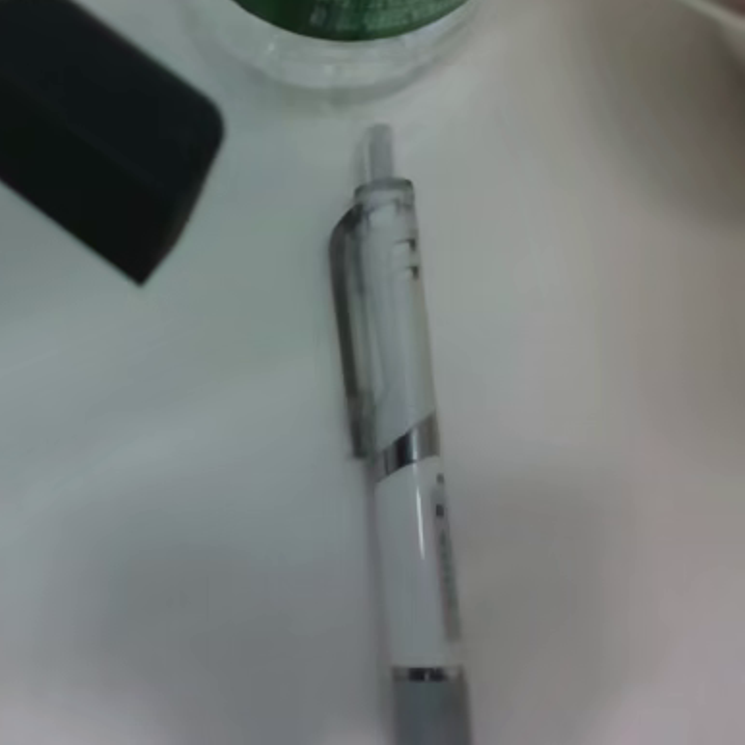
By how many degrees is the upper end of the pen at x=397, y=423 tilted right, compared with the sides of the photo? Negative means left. -7
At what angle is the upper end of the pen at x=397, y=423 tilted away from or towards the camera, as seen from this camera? 7 degrees away from the camera
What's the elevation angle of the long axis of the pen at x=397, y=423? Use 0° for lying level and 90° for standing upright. 0 degrees
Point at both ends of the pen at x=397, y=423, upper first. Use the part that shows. x=363, y=128 and x=436, y=744
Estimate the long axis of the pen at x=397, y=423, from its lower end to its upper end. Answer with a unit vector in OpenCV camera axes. [-0.10, -0.98, 0.16]
